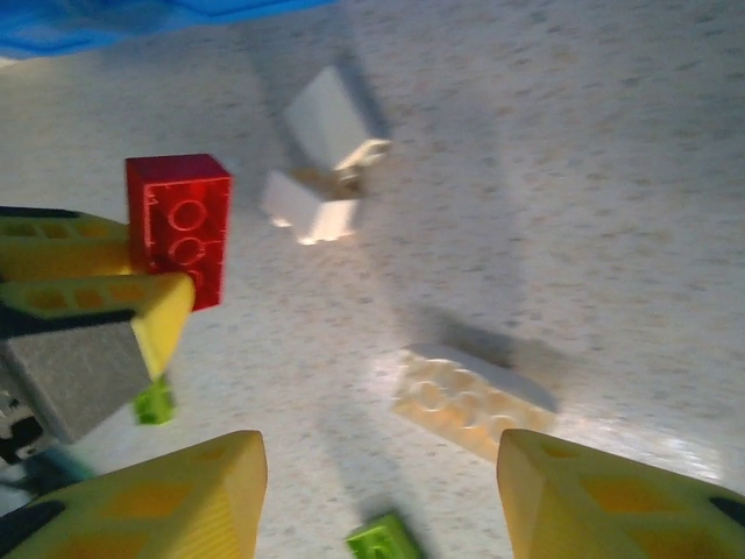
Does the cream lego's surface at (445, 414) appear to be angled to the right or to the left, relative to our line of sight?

to the left

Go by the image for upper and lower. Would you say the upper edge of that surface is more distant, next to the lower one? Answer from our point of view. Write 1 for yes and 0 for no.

0

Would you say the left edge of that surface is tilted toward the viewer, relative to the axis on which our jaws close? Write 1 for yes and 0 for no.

0

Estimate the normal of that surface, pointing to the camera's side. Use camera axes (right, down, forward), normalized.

x=-0.50, y=0.13, z=-0.86

